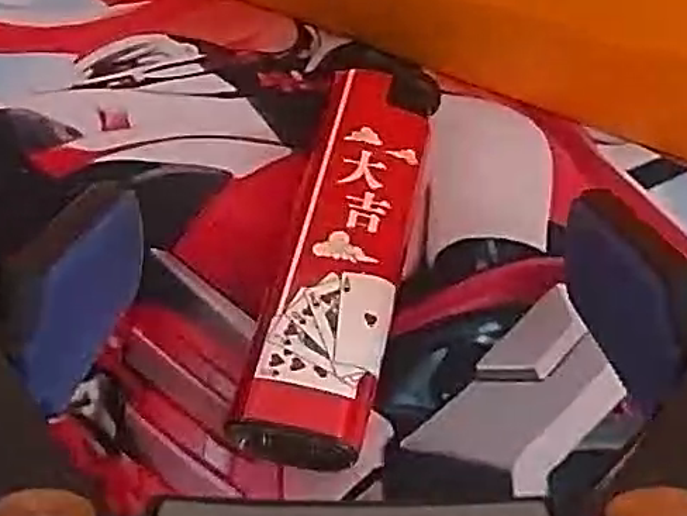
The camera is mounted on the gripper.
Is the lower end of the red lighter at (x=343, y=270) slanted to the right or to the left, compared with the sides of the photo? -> left
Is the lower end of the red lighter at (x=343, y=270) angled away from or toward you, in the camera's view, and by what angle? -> toward by 38 degrees
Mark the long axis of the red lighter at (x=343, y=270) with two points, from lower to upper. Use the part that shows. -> (x=294, y=468) and (x=391, y=70)
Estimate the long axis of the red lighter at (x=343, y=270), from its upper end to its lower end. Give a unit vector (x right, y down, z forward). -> x=-0.19, y=0.77, z=-0.61
